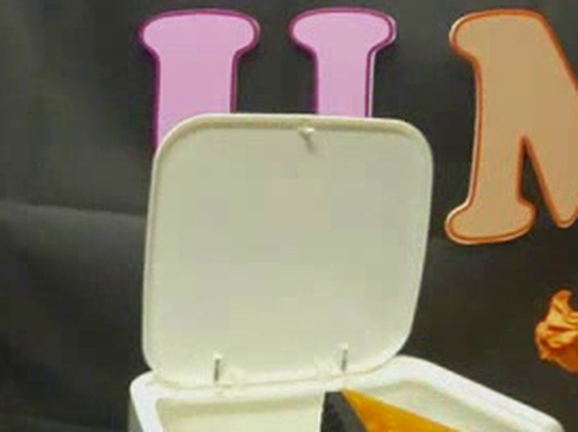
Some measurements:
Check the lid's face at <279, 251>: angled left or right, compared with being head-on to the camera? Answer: Right.
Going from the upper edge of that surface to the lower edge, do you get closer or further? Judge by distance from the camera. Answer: Further.
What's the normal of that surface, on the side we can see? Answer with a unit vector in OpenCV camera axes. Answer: (0.35, 0.21, -0.91)
